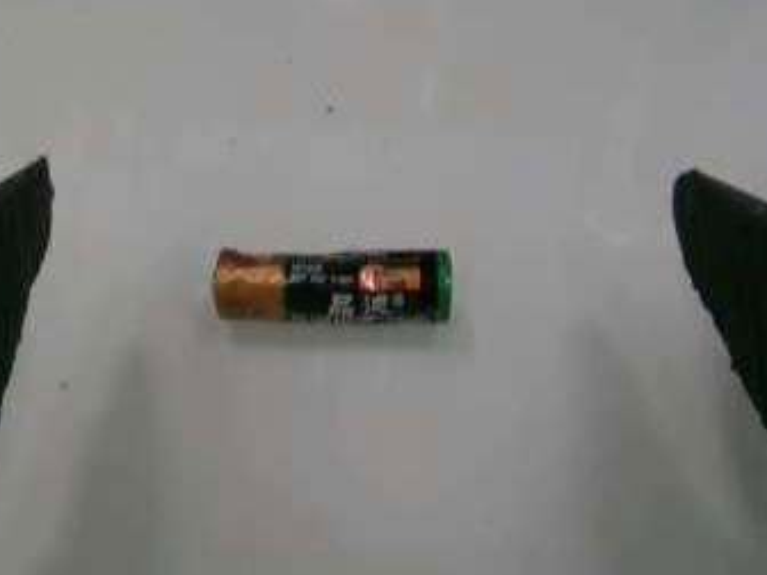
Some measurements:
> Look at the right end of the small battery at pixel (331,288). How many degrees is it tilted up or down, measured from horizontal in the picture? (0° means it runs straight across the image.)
1° down
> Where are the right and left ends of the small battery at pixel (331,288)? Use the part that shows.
(451,289) and (213,286)
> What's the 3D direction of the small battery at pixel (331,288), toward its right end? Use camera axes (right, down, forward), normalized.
(1.00, 0.00, -0.01)
